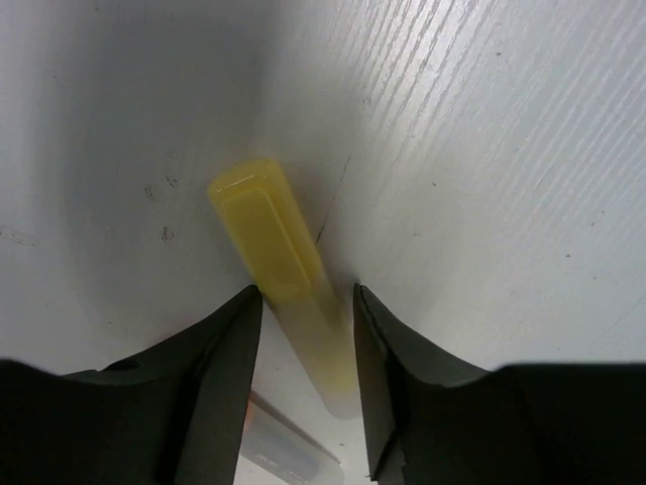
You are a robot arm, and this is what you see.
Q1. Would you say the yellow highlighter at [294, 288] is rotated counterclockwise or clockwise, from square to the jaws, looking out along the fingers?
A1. Counterclockwise.

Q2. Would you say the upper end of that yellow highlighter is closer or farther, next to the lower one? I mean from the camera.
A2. Closer.

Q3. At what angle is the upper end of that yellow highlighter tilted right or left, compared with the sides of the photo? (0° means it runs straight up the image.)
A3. 26 deg left.

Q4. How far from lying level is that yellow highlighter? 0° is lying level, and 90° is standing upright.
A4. 2 deg.

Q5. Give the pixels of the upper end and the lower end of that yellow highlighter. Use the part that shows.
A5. [235, 167] and [356, 414]

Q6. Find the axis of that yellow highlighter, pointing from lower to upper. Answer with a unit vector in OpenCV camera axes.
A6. [-0.32, -0.79, -0.52]

